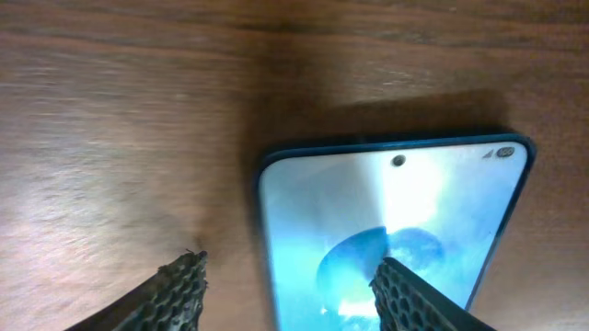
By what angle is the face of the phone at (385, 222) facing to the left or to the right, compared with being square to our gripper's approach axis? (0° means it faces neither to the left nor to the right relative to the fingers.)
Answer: 4° to the right.
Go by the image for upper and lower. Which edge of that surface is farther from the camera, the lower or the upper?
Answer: The lower edge.
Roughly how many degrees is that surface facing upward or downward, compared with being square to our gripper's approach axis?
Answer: 5° downward.
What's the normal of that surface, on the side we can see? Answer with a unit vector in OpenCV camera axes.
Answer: (0.06, 0.51, -0.86)
